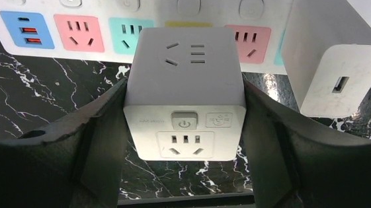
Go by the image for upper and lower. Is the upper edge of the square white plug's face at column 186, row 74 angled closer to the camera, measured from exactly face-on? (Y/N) N
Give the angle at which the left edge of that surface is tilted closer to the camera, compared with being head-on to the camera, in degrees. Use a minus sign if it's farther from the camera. -3
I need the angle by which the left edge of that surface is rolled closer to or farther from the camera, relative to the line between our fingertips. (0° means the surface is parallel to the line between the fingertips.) Farther by 2°
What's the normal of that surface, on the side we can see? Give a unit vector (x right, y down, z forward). [-0.05, -0.55, -0.83]
